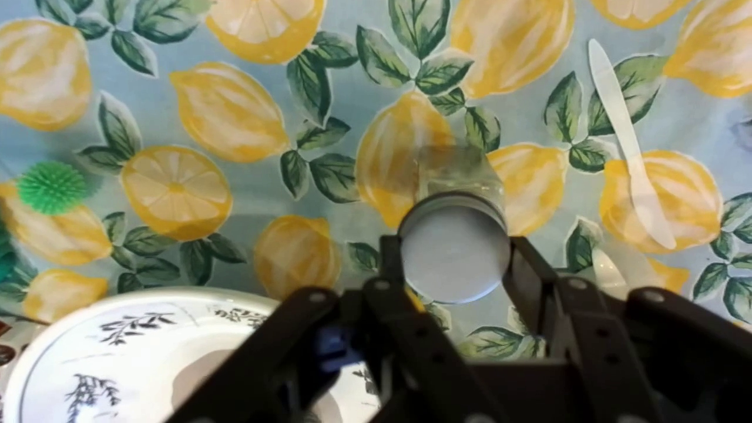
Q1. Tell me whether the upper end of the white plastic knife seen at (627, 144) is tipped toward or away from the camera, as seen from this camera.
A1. Toward

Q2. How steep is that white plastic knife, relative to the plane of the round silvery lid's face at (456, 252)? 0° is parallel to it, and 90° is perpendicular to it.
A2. 12 degrees

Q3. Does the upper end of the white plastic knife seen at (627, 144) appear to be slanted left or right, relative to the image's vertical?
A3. Left

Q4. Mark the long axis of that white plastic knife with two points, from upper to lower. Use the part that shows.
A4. (592, 38) and (663, 251)

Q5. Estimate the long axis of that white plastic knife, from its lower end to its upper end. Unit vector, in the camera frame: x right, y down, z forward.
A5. (-0.47, -0.83, -0.30)

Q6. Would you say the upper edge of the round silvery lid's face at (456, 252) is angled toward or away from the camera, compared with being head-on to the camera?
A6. Toward

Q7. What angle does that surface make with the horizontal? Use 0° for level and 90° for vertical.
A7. 12 degrees

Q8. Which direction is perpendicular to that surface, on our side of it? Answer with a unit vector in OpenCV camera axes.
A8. (-0.11, 0.16, -0.98)

